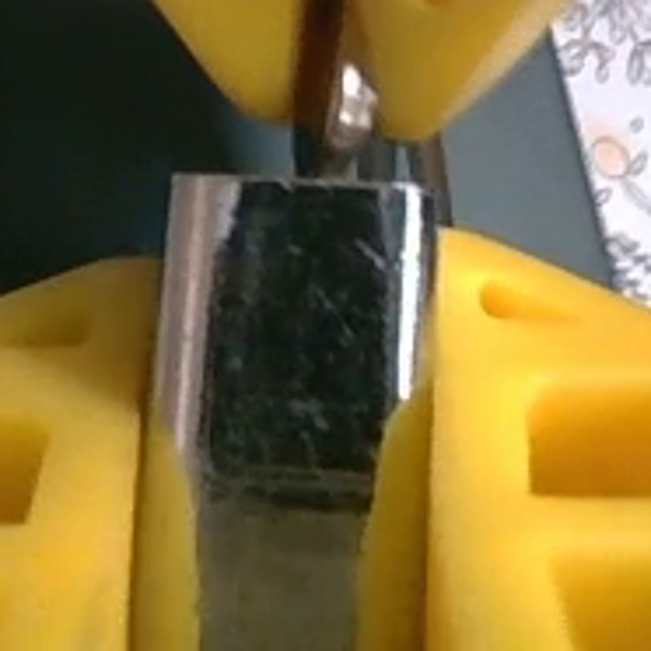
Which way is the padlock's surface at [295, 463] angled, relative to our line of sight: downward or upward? downward
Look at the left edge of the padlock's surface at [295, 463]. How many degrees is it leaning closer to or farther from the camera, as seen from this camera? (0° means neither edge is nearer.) 4° farther from the camera
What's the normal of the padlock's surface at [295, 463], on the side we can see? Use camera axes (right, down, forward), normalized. (-0.04, 0.18, -0.98)
